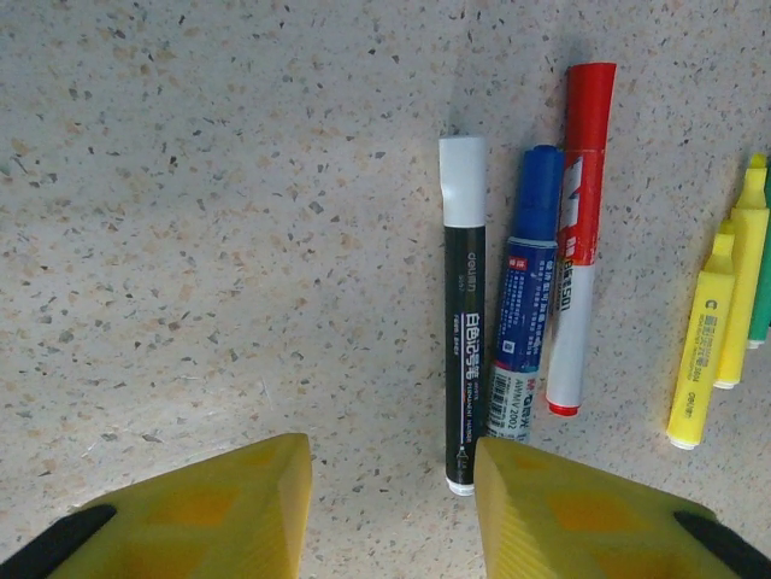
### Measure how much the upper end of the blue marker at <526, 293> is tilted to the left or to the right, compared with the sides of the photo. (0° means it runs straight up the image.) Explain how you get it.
Ends: upper <543, 145>; lower <508, 439>
Result: To the right by 7 degrees

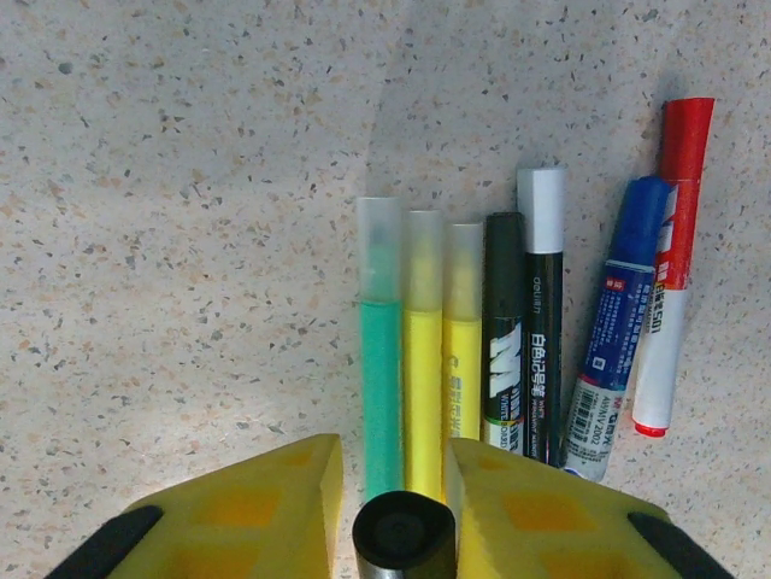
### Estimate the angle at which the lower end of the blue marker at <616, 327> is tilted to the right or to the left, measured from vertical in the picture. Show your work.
Ends: lower <579, 475>; upper <652, 176>
Result: To the left by 14 degrees

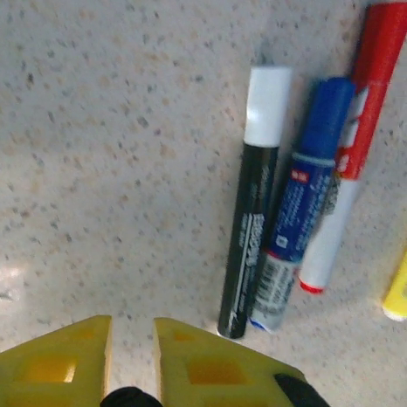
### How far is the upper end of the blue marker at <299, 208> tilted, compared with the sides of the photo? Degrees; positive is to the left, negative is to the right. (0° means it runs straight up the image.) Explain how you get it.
Ends: upper <338, 77>; lower <262, 328>
Result: -17

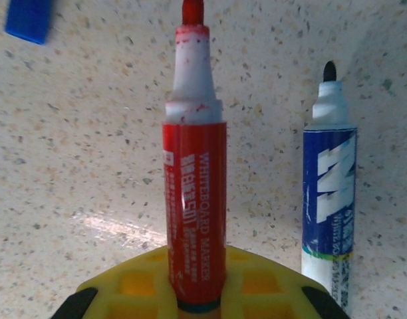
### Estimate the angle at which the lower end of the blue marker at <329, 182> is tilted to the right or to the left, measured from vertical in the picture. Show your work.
Ends: lower <327, 310>; upper <329, 61>
Result: To the left by 1 degree

